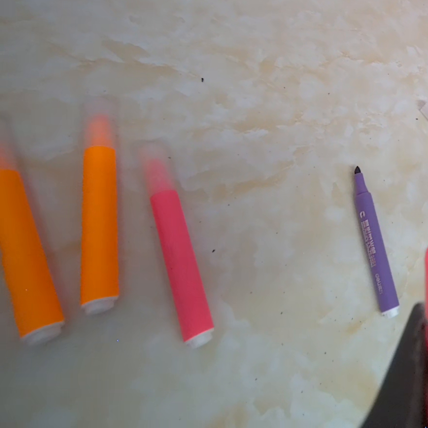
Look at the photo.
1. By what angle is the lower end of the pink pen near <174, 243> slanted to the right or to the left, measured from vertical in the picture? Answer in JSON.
{"direction": "right", "degrees": 14}
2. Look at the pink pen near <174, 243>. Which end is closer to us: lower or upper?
lower
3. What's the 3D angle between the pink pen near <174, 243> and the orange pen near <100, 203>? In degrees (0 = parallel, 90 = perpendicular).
8 degrees
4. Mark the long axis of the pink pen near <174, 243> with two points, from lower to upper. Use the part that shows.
<200, 345> and <150, 143>
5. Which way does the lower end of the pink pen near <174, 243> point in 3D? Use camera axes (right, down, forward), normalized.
(0.28, 0.89, -0.36)
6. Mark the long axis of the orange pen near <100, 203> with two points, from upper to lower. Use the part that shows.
<101, 99> and <99, 313>
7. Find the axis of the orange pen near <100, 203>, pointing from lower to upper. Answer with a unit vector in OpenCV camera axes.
(-0.14, -0.93, 0.34)
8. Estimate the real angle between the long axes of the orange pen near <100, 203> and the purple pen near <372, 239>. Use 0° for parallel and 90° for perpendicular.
2 degrees
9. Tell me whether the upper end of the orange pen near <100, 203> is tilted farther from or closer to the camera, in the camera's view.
farther
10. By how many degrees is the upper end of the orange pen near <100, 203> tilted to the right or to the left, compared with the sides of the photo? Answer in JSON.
{"direction": "right", "degrees": 1}
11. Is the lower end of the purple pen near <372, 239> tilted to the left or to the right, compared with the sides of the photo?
right
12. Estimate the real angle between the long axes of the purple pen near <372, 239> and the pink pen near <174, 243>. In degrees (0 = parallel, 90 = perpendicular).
9 degrees
